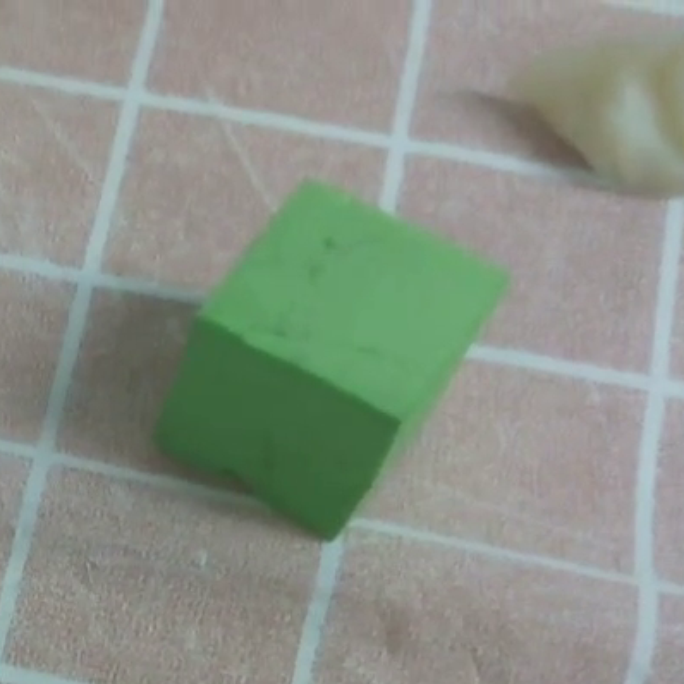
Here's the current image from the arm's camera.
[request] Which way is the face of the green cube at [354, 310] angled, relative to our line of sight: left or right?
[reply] Right
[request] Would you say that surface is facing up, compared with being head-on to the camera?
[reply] Yes
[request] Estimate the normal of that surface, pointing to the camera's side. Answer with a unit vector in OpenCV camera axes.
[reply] [0.27, -0.60, -0.75]
